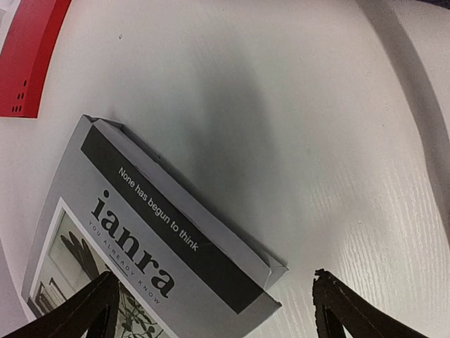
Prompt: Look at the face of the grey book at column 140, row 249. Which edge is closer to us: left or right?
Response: Right.

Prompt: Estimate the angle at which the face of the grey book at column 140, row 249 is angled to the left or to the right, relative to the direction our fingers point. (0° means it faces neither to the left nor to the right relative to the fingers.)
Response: Left by 19 degrees.

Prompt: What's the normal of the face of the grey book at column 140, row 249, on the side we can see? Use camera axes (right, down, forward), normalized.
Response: [-0.28, -0.02, -0.96]

